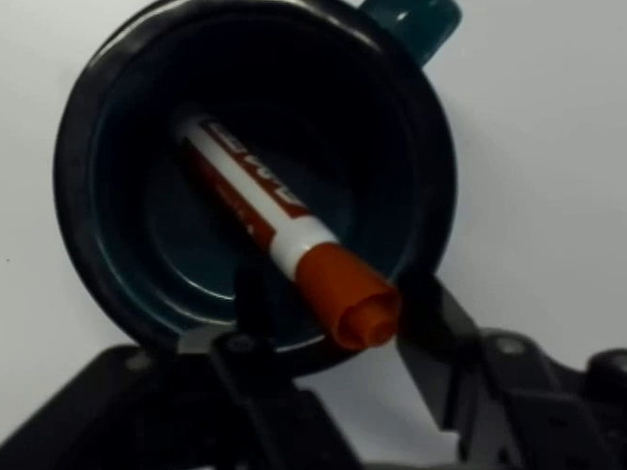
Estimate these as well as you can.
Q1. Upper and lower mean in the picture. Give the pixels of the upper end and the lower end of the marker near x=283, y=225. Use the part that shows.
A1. x=180, y=113 and x=389, y=340

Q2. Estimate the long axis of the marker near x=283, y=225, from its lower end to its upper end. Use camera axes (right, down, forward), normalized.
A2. (-0.51, -0.54, 0.66)

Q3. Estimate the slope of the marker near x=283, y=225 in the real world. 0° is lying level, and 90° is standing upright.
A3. 45 deg

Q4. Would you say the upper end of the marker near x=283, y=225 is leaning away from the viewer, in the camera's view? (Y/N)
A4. Y

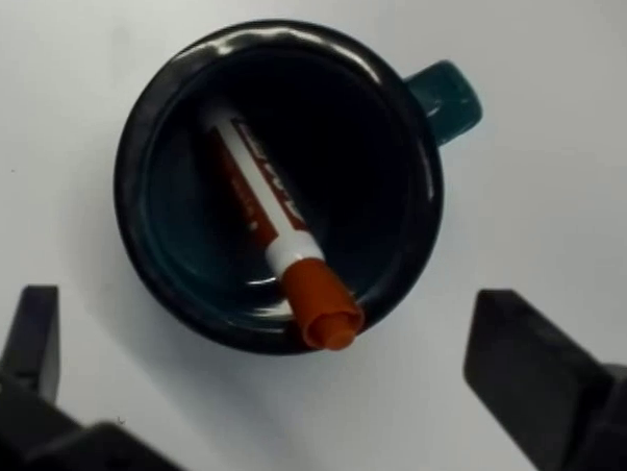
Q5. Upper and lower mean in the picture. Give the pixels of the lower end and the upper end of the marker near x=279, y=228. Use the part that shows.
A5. x=343, y=348 and x=216, y=113

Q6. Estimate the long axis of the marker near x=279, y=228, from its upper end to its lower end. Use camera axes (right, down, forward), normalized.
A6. (0.39, 0.69, -0.62)

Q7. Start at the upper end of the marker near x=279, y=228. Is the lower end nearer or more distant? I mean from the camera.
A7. nearer

